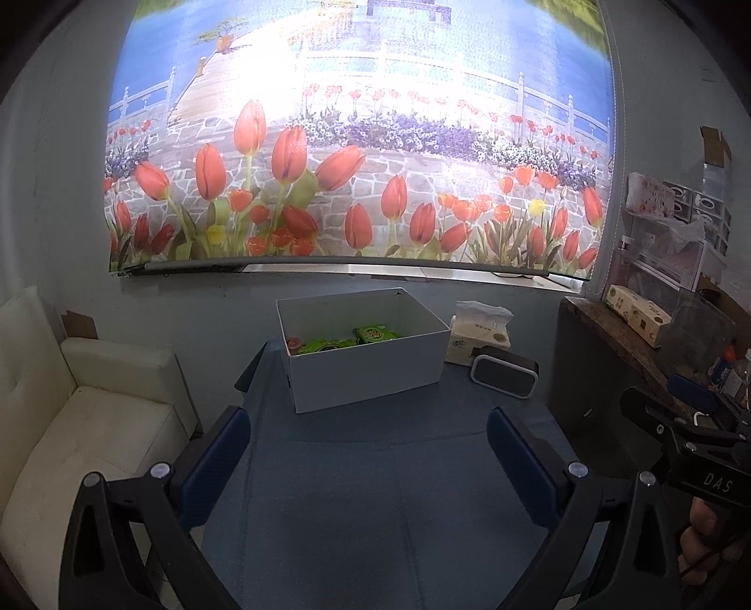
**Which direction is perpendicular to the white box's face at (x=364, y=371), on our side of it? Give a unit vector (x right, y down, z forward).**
[0.39, 0.42, -0.82]

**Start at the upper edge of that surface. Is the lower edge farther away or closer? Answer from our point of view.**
farther away

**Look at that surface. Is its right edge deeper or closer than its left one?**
deeper

